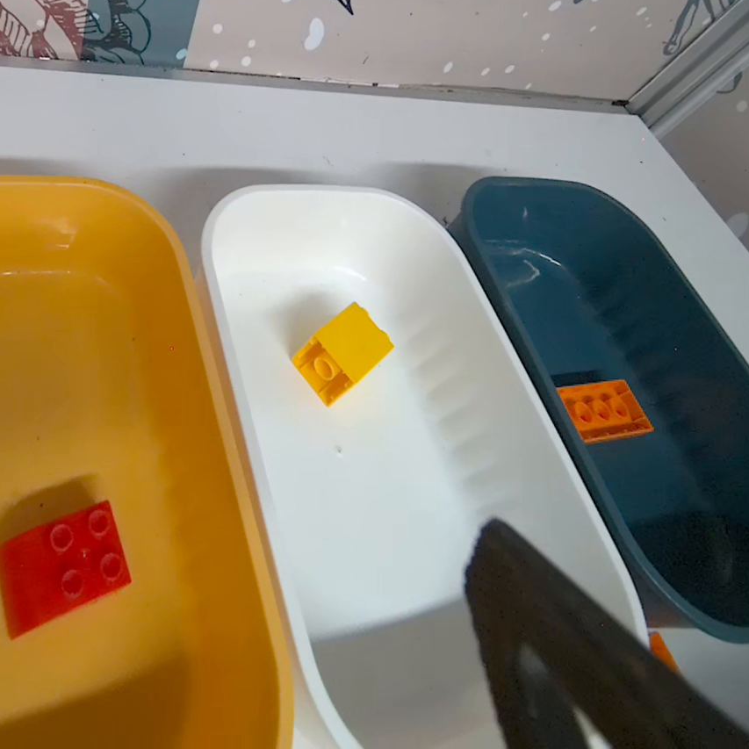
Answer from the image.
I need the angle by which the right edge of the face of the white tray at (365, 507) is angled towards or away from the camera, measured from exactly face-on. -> 32 degrees away.
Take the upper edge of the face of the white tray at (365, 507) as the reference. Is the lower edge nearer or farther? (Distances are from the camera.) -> Nearer.
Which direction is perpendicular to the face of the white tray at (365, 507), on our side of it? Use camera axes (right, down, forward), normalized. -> x=0.52, y=-0.39, z=-0.76
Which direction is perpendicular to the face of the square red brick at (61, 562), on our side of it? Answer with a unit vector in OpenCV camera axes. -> x=0.45, y=-0.29, z=-0.84
